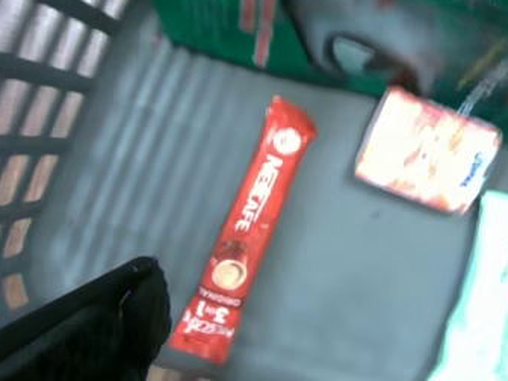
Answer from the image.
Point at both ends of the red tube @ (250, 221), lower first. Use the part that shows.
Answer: (196, 357) and (297, 104)
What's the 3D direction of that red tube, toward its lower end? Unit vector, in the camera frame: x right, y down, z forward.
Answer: x=-0.35, y=0.93, z=0.15
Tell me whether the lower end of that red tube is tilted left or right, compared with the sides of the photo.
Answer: left
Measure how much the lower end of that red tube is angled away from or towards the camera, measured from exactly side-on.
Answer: 12 degrees away from the camera
